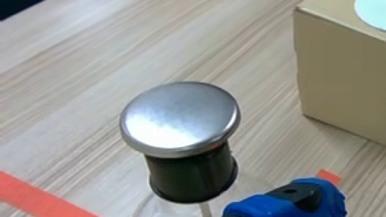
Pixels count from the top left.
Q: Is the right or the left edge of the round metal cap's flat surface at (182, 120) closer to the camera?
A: the right edge
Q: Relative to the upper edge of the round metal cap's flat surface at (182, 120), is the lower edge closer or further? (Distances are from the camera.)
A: closer
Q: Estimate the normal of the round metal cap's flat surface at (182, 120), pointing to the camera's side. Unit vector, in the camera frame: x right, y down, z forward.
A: x=-0.15, y=-0.76, z=-0.64
